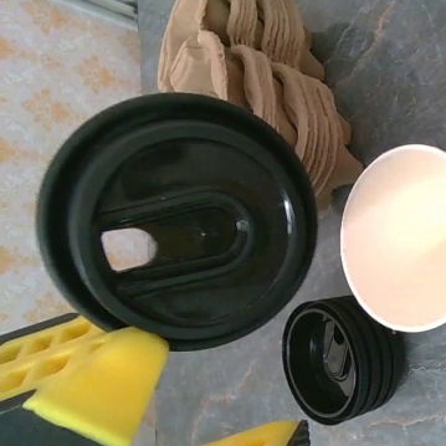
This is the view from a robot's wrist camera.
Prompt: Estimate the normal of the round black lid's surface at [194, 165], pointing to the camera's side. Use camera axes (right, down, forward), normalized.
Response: (0.02, 0.13, -0.99)

